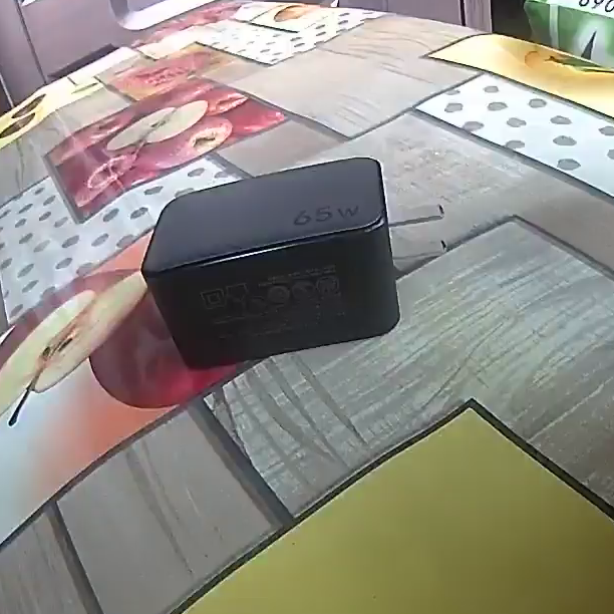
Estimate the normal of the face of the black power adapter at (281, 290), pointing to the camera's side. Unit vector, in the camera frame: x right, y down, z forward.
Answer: (0.01, 0.62, -0.78)
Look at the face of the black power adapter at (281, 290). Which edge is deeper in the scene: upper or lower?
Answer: lower
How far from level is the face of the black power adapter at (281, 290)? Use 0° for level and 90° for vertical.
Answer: 89°
